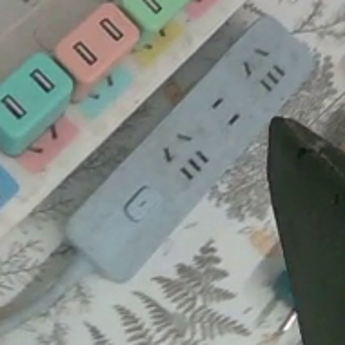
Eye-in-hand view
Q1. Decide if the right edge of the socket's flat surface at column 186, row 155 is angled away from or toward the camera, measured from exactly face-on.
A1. Away from the camera

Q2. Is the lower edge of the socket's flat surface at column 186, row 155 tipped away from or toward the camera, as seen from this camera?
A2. Toward the camera

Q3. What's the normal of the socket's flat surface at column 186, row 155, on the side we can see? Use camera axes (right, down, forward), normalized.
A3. [0.30, -0.11, -0.95]

